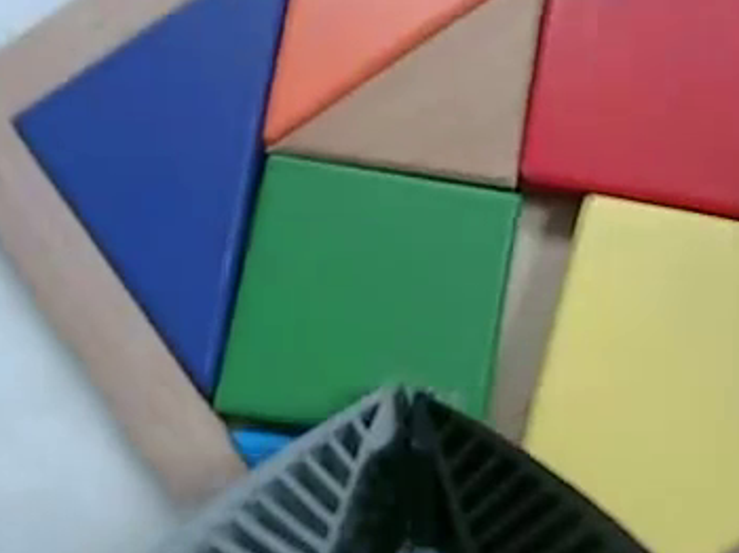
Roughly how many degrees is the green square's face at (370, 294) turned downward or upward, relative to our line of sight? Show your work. Normal (right, down, forward): (-0.13, -0.13, -0.98)
Result: Up by 7 deg.
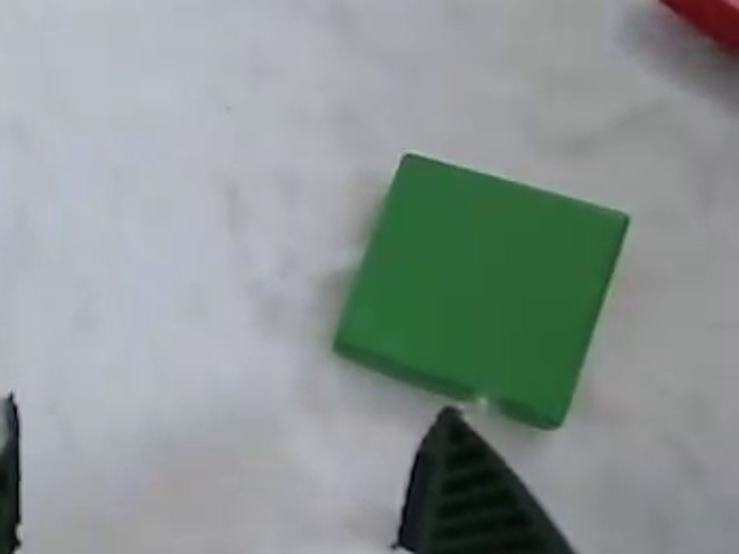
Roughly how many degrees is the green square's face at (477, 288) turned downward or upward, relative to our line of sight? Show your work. Normal (right, down, forward): (-0.02, -0.29, -0.96)
Result: Up by 16 deg.
